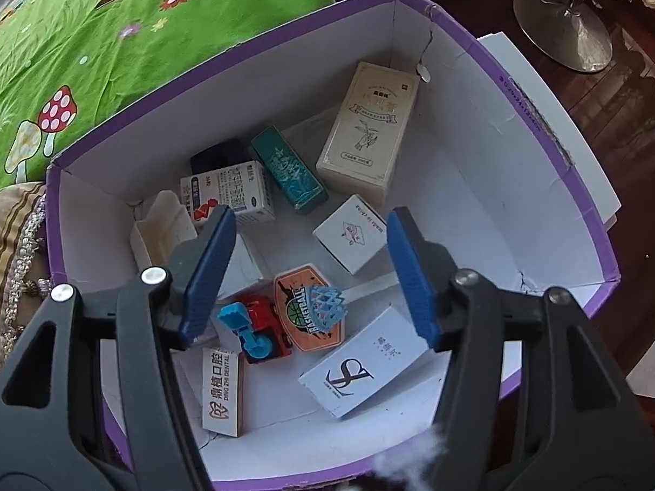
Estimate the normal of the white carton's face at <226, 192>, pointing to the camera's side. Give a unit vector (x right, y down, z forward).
x=-0.10, y=-0.14, z=-0.99
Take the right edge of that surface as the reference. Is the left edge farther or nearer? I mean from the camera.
Farther
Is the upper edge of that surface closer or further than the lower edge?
Further
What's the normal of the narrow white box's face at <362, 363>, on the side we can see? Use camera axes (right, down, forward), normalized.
x=-0.10, y=-0.14, z=-0.99
